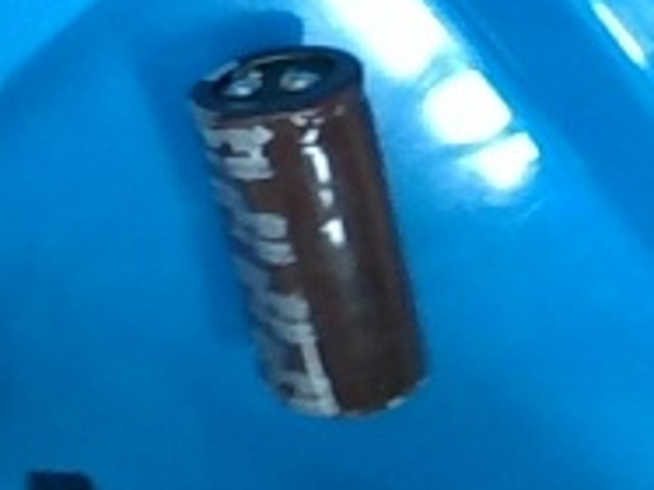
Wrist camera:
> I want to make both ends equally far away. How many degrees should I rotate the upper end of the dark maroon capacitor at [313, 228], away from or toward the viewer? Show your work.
Ends: upper [275, 50]; lower [351, 415]
Axis, lower to upper (right, down, forward): x=-0.15, y=-0.87, z=-0.47
Result: Turn it away from the viewer by 28°.
